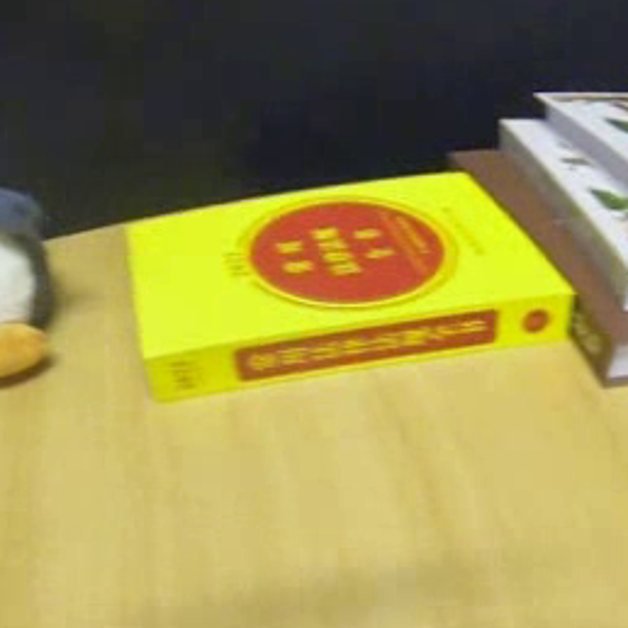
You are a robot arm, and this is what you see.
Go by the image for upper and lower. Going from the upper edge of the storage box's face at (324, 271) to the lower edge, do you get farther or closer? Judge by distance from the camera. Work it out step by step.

Normal (right, down, forward): x=-0.09, y=-0.78, z=-0.62
Result: closer

